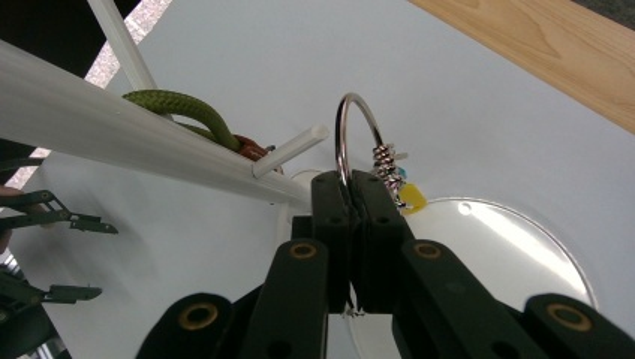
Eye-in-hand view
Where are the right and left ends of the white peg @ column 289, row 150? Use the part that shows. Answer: column 326, row 128 and column 252, row 173
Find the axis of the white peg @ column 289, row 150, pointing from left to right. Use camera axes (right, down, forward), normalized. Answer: x=0.64, y=-0.29, z=-0.71
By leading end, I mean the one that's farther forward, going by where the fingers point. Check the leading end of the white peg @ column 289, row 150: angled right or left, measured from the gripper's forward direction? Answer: left
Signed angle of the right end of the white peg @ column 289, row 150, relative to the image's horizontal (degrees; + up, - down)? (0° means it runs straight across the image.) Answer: 31
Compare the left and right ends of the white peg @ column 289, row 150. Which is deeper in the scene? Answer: the left end
